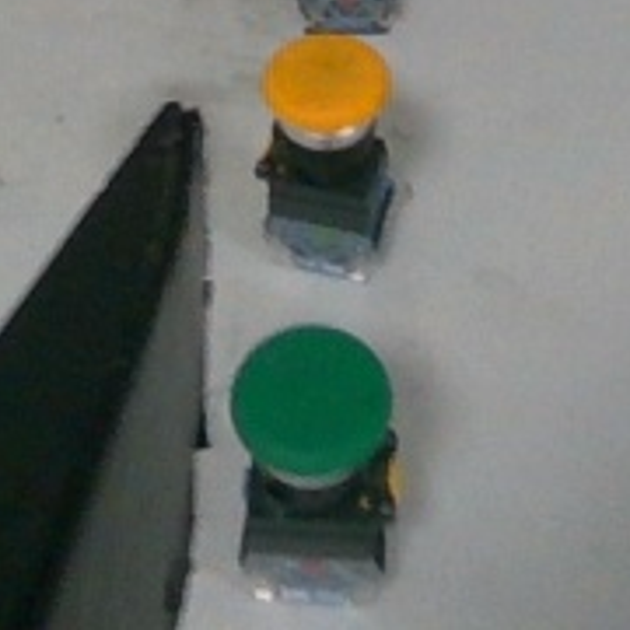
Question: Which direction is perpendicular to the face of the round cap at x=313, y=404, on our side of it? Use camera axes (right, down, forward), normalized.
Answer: [-0.05, -0.53, -0.85]

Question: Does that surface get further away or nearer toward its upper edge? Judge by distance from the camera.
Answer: Further away.

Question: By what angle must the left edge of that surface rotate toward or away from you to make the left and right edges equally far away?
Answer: Turn it 3 deg toward me.

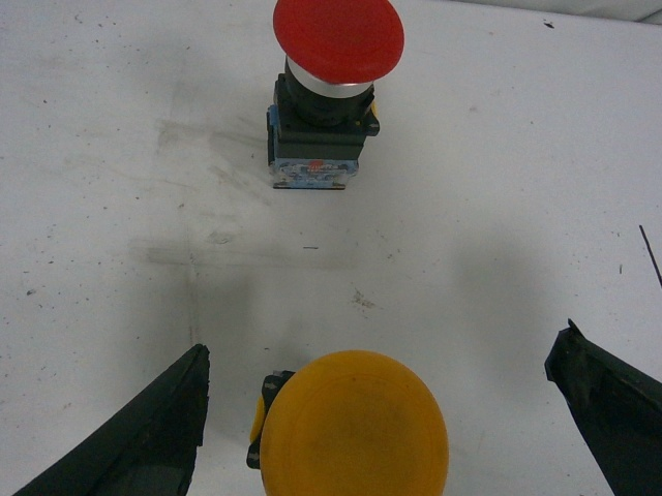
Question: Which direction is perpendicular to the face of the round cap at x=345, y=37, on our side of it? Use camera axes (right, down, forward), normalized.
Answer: [0.20, -0.27, -0.94]

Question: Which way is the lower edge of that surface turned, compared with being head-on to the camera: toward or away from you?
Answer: Toward.

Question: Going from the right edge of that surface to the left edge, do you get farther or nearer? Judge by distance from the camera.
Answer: Nearer.

